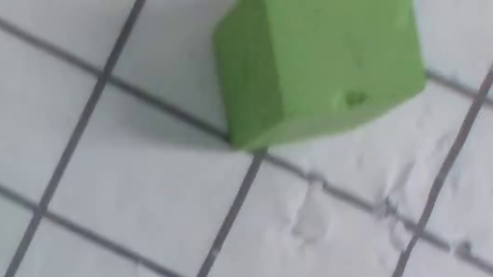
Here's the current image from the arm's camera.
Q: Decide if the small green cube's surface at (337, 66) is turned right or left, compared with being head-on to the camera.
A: right
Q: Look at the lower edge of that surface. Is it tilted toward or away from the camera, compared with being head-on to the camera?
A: toward the camera
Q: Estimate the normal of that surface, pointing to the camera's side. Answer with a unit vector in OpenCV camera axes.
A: x=0.33, y=-0.20, z=-0.92
